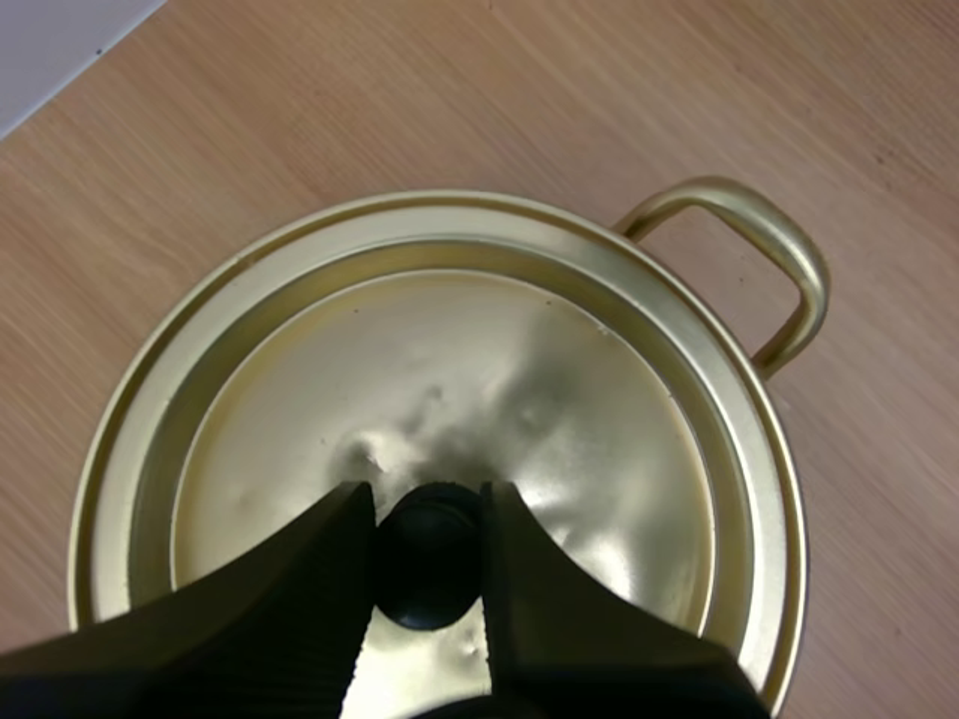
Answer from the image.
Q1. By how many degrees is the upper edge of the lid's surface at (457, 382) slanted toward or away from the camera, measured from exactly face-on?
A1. toward by 2 degrees

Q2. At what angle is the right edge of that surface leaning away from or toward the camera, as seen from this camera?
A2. toward by 2 degrees

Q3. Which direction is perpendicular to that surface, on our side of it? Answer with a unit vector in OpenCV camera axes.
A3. x=0.01, y=0.00, z=-1.00

